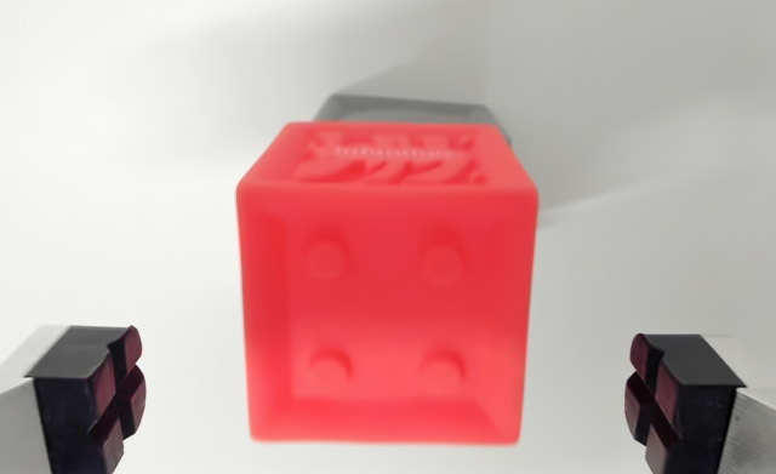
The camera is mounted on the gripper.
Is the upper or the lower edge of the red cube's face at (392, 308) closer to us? upper
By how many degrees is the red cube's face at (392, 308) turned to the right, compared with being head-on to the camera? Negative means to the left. -2
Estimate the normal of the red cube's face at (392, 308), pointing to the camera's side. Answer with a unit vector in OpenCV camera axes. (-0.03, 0.34, -0.94)
